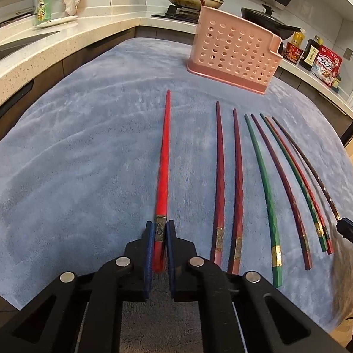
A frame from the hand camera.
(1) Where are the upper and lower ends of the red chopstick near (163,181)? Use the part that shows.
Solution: (168,90) and (157,272)
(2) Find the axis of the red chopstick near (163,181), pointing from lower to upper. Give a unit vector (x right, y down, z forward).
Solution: (0.01, -0.81, 0.58)
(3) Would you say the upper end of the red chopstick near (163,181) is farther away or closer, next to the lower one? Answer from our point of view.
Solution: farther away
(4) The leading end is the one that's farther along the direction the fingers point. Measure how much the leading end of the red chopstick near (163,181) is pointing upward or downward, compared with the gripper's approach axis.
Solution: 40 deg upward
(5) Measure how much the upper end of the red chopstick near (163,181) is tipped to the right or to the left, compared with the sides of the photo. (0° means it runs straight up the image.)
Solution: 3 deg to the right
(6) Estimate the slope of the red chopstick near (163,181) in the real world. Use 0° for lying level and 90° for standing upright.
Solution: 1 deg
